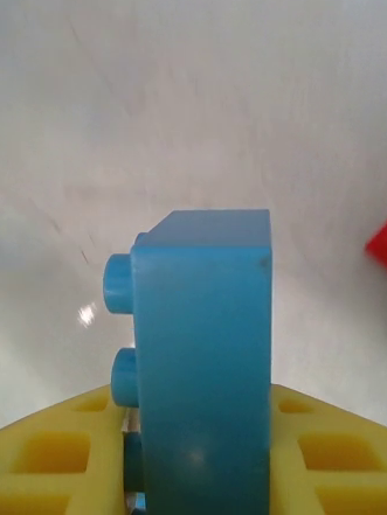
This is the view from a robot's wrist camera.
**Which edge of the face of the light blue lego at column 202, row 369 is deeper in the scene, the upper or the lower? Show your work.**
Normal (right, down, forward): x=-0.12, y=0.21, z=-0.97
Result: lower

